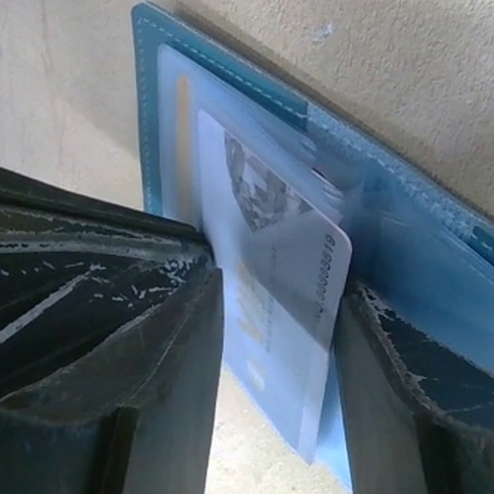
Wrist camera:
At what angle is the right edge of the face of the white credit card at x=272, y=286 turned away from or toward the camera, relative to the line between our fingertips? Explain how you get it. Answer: Normal (right, down, forward): (-0.79, 0.40, -0.47)
Line between the fingertips: (1.00, 0.00, -0.05)
Result: Toward the camera by 50°.
